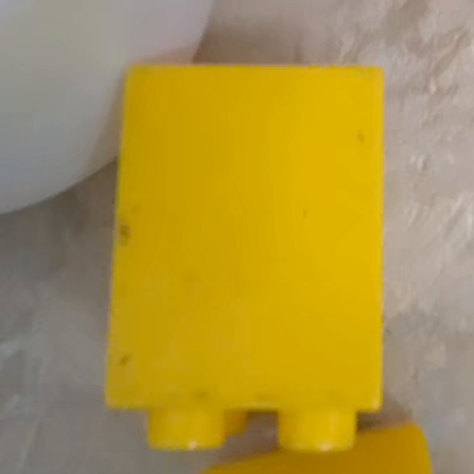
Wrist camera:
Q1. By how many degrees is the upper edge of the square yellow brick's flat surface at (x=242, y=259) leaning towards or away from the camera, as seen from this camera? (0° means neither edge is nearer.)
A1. Away from the camera by 6°.

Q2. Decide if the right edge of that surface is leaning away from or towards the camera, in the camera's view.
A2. Towards the camera.

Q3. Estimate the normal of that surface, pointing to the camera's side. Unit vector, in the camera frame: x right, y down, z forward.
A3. [-0.18, -0.14, -0.97]

